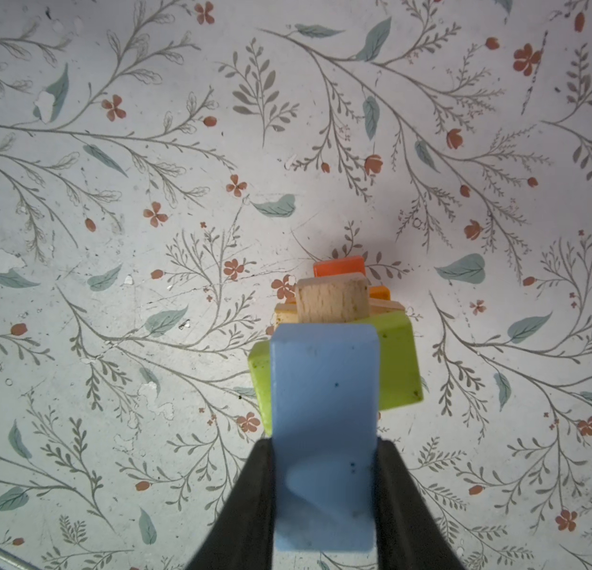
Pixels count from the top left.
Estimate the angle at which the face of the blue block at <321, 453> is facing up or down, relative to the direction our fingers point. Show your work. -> Normal (right, down, forward): (-0.12, 0.12, -0.99)
Fingers: (0.07, -0.47, 0.88)
Result: 21 deg up
